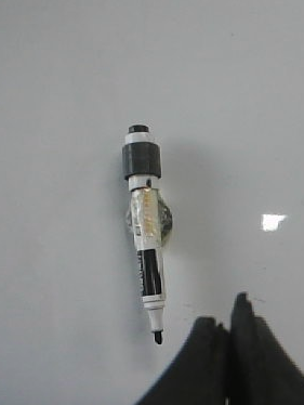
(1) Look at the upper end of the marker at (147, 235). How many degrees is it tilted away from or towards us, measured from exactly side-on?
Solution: 5° away.
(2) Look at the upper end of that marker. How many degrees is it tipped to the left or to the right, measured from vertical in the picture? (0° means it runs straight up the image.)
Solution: 6° left.
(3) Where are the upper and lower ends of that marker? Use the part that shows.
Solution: (135, 125) and (159, 344)
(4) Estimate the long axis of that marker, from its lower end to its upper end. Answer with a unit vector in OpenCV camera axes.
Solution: (-0.10, -0.98, 0.14)
